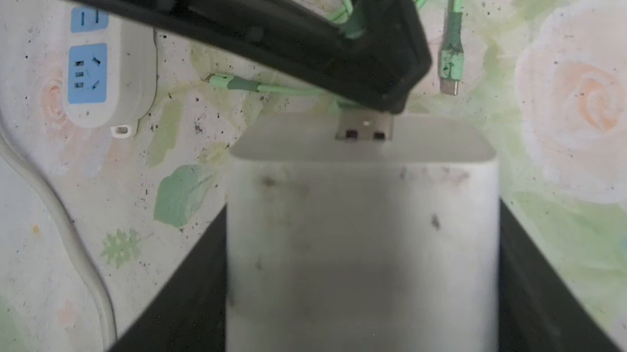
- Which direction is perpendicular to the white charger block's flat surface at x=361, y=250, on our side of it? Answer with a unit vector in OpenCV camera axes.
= x=-0.13, y=0.36, z=-0.92
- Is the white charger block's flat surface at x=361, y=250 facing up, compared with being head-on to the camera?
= no
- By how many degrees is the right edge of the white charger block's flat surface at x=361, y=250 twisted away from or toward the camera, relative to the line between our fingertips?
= 0°
